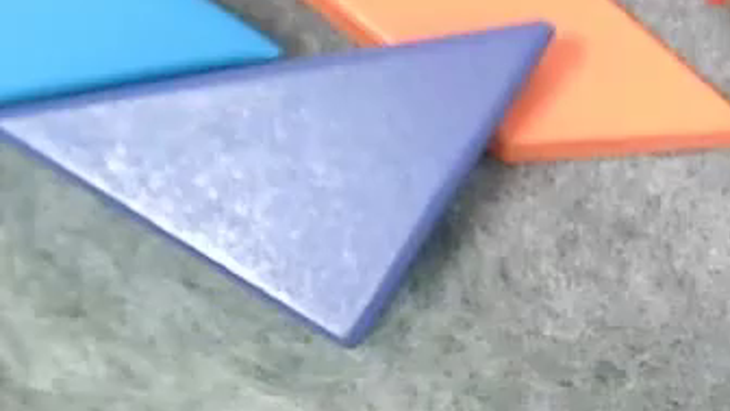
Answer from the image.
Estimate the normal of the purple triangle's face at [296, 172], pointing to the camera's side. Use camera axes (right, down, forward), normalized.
x=-0.08, y=-0.22, z=-0.97
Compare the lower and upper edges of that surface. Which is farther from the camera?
upper
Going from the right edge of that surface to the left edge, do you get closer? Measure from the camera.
no
